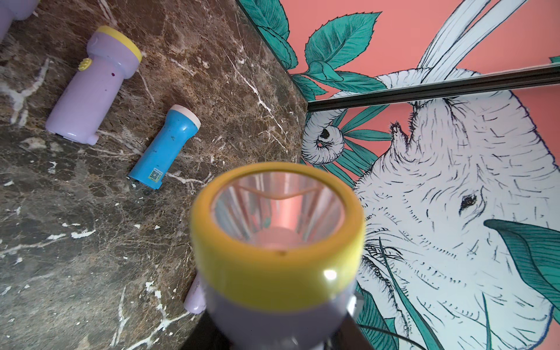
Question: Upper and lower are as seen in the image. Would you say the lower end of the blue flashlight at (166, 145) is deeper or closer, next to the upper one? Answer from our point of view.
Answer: closer

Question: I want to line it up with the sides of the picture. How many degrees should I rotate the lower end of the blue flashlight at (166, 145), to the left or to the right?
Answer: turn it 34 degrees right

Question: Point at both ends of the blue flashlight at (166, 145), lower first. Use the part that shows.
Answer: (141, 182) and (190, 110)

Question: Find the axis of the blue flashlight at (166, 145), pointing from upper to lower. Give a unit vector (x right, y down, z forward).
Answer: [-0.41, 0.86, -0.31]

